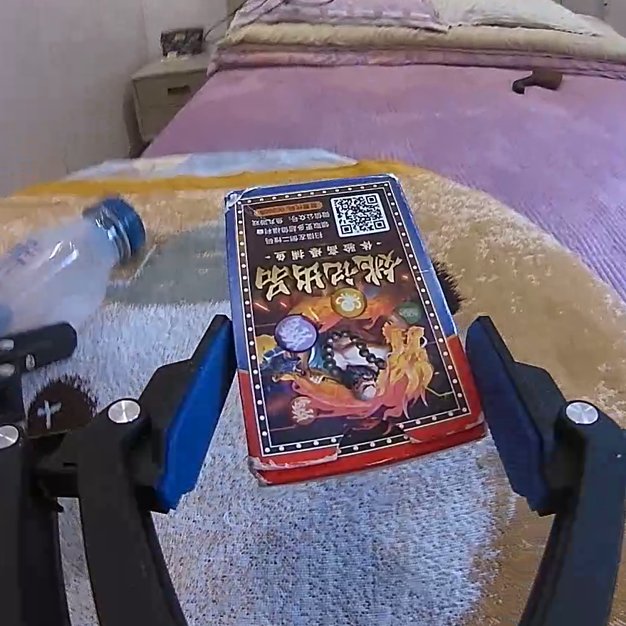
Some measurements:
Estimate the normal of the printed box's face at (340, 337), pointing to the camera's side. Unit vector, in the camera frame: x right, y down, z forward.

(-0.03, -0.49, -0.87)

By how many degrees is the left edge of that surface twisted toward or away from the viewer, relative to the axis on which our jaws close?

Toward by 2°.

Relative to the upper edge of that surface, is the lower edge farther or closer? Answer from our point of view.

Closer.

